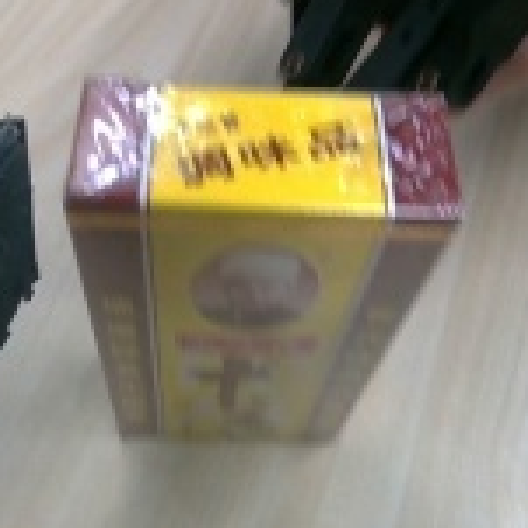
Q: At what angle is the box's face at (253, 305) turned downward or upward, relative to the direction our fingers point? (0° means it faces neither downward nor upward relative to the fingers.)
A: down by 34°
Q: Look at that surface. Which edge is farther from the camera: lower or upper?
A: lower
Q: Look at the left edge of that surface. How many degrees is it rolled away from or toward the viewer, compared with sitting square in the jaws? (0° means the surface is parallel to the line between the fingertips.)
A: away by 1°
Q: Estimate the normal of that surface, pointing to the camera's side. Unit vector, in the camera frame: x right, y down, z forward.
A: [0.00, 0.89, -0.46]
